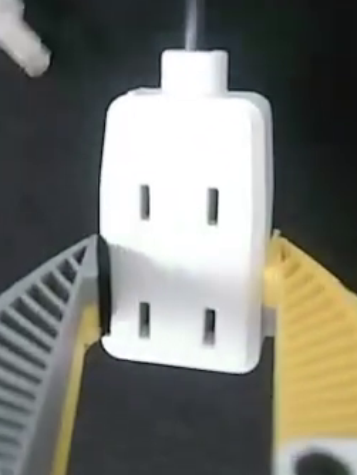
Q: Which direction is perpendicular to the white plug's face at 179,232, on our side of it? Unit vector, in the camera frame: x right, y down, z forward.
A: x=-0.20, y=0.20, z=-0.96
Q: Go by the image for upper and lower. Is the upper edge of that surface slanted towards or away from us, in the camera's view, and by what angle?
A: 11° towards
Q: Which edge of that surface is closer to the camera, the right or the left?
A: right
